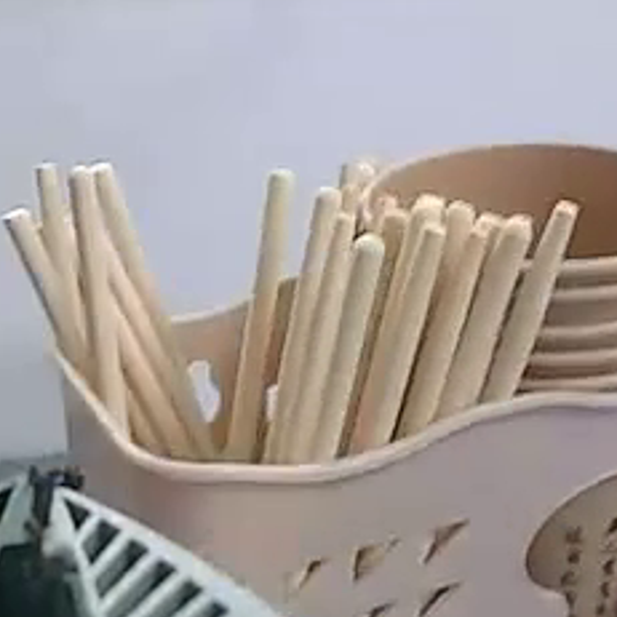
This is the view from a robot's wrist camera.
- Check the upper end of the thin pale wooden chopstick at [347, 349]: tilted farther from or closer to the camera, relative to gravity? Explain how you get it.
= Ends: upper [374, 235]; lower [321, 463]
Axis, lower to upper (right, down, forward): x=0.20, y=-0.94, z=-0.27
Up: x=0.01, y=-0.91, z=-0.41
Result: Farther.
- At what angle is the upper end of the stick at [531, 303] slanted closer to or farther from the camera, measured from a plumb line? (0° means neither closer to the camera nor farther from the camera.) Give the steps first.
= Ends: upper [568, 201]; lower [494, 404]
Axis, lower to upper (right, down, forward): x=0.24, y=-0.90, z=-0.37
Up: x=0.01, y=-0.91, z=-0.41
Result: 4° farther.
